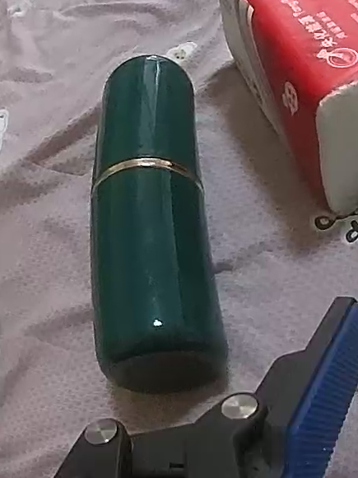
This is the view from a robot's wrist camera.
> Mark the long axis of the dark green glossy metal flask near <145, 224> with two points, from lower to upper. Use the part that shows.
<168, 391> and <148, 56>
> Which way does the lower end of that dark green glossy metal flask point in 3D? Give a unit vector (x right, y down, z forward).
[0.09, 0.84, -0.54]
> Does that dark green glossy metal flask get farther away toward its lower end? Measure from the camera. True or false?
False.
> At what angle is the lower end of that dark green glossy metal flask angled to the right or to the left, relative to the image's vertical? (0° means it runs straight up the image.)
Right by 3 degrees.
